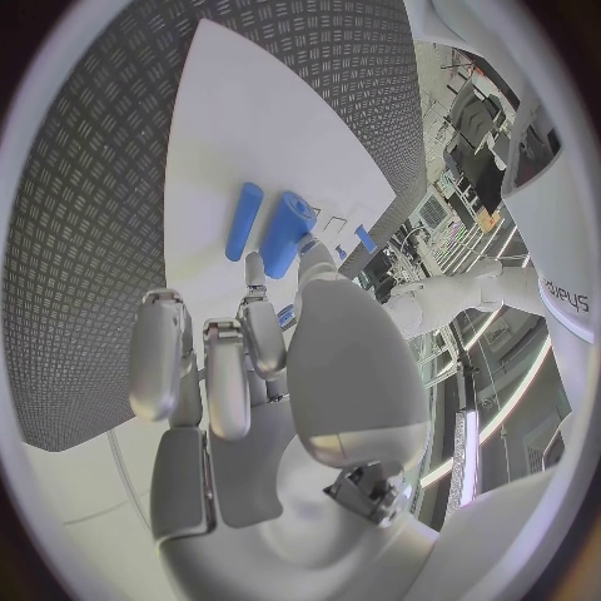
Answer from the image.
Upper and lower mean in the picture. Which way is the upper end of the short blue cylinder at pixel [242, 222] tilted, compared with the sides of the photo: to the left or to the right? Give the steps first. Ends: upper [255, 185]; lower [231, 260]
Result: to the right
